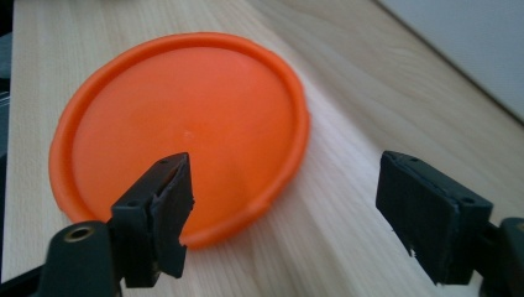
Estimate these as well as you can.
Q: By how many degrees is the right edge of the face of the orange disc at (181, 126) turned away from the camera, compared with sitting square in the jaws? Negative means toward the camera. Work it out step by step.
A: Normal (right, down, forward): (-0.08, -0.47, -0.88)
Line between the fingertips: (1.00, 0.01, 0.01)
Result: -5
